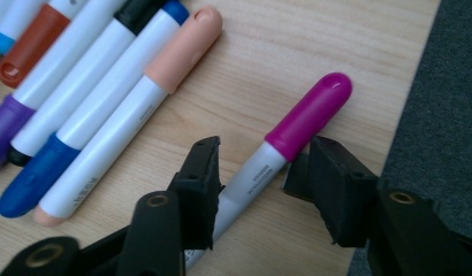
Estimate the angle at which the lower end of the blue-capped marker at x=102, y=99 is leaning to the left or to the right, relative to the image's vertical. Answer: left by 39°
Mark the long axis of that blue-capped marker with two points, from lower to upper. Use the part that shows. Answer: x=6, y=216 and x=181, y=3
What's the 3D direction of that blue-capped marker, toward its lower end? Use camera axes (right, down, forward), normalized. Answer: x=-0.62, y=0.79, z=-0.02
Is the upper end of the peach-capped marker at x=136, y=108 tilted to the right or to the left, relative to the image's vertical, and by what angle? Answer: right by 39°
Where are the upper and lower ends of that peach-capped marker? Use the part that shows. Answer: x=216, y=10 and x=42, y=224
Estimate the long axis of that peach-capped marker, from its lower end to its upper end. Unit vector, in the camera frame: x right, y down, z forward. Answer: x=0.63, y=-0.78, z=-0.02
